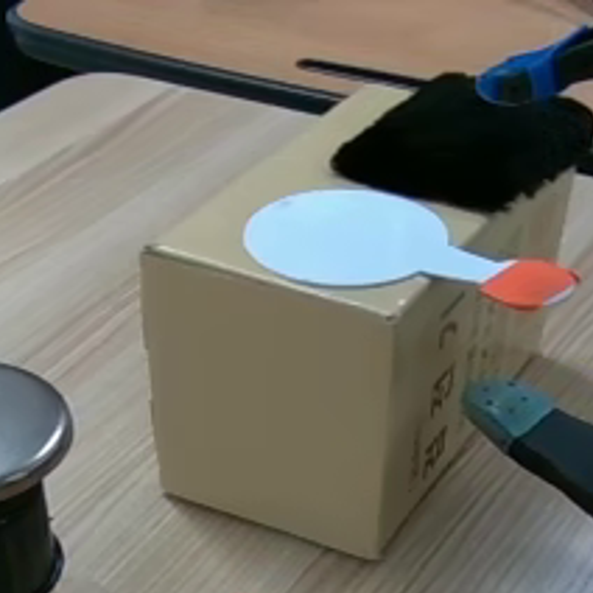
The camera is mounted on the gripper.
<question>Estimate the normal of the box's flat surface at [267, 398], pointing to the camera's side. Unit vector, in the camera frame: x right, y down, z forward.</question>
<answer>x=-0.46, y=0.39, z=-0.80</answer>
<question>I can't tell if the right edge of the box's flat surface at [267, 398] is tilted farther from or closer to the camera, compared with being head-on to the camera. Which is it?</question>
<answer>closer</answer>
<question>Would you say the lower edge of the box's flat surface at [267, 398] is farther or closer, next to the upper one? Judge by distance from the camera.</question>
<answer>farther</answer>
